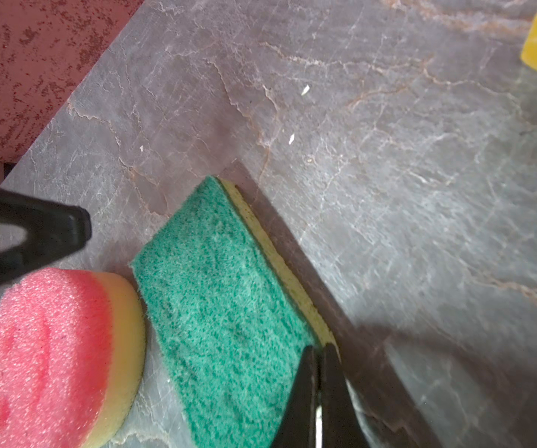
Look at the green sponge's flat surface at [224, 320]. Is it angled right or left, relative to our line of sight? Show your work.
Normal (right, down, forward): (-0.55, -0.18, -0.82)
Result: Left
